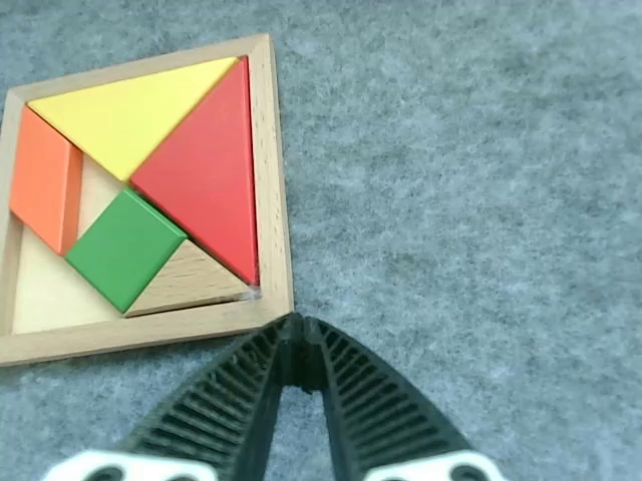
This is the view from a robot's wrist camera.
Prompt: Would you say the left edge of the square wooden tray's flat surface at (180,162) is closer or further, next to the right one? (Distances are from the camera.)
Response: further

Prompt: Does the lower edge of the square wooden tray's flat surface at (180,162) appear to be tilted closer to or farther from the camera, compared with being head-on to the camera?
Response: closer to the camera

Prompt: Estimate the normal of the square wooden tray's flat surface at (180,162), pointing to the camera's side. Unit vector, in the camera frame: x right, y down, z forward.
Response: [-0.20, -0.29, -0.94]

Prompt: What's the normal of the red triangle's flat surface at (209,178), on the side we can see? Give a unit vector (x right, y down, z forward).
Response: [-0.18, -0.30, -0.94]

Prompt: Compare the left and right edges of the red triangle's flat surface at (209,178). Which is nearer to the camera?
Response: the right edge

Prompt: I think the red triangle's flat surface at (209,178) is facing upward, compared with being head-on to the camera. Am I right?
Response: yes

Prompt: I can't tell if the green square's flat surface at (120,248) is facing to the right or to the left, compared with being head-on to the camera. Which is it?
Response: to the left

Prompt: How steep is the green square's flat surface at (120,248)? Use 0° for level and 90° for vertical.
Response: 1°

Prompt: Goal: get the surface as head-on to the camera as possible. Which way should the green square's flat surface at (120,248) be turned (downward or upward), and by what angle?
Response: turn it downward by 19°

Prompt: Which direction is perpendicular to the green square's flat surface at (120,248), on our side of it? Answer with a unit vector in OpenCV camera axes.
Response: [-0.21, -0.28, -0.93]

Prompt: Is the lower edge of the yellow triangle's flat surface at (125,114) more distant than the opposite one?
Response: no

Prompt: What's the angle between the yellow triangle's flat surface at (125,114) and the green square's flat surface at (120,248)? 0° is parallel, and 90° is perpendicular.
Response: 2°

